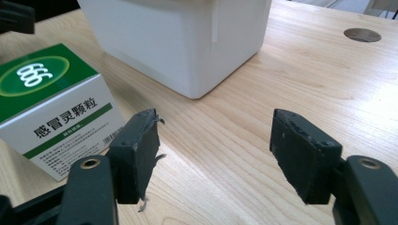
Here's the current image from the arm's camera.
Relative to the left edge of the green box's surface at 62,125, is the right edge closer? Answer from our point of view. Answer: No
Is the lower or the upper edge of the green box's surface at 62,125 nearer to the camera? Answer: Upper
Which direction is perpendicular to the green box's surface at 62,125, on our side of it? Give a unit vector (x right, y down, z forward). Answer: x=0.72, y=0.46, z=-0.52
